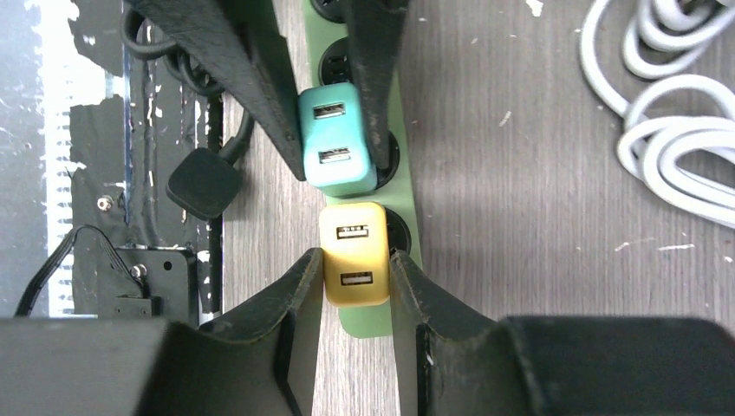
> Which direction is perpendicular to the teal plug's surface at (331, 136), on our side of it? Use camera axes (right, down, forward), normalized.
x=-0.11, y=-0.02, z=-0.99
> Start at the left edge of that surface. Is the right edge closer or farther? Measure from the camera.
closer
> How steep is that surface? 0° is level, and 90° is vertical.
3°
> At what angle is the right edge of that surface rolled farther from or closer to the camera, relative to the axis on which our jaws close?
closer to the camera by 7°
